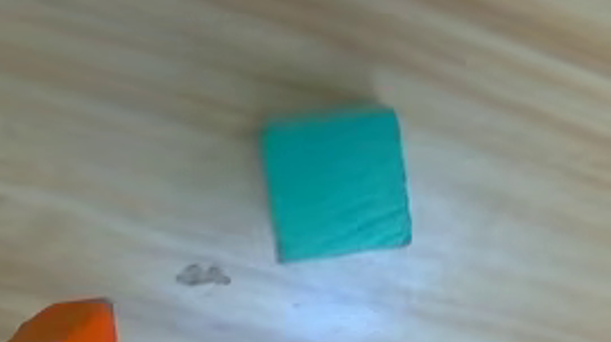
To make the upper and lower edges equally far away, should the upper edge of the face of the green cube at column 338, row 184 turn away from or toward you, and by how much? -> turn it away from me by 6°
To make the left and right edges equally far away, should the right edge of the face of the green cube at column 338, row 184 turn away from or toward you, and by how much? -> turn it toward me by 5°
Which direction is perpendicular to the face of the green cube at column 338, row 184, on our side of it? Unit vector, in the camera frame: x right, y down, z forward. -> (0.05, 0.09, -0.99)
